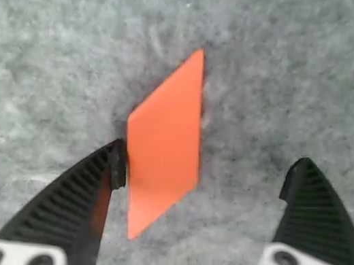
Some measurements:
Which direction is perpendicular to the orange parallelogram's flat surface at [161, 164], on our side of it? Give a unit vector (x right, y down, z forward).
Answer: [0.04, 0.40, -0.92]
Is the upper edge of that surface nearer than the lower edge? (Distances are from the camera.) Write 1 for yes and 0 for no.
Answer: 1
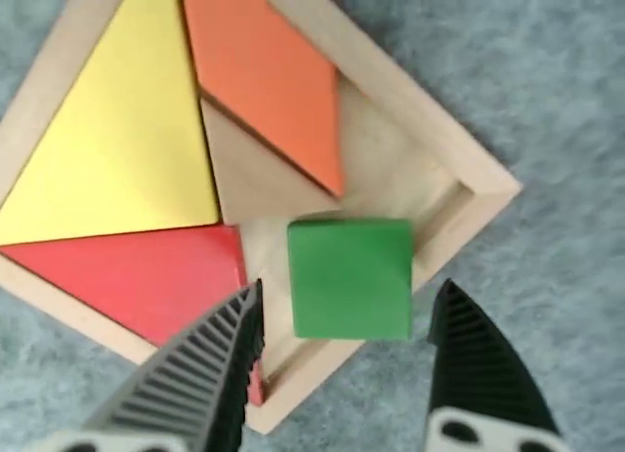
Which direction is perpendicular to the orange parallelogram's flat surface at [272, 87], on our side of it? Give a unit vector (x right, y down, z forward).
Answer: [0.04, 0.39, -0.92]
